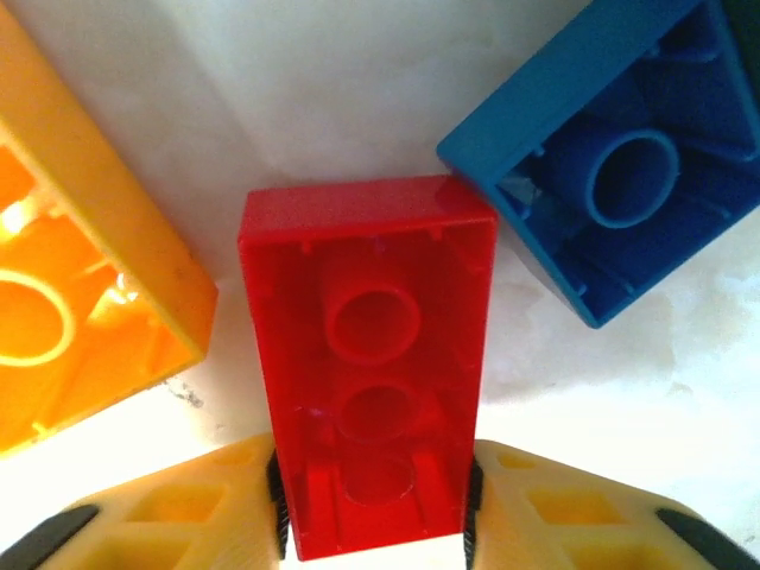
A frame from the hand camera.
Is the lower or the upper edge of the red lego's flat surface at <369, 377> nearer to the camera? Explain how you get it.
Normal (right, down, forward): [0.14, 0.42, -0.89]
Result: upper
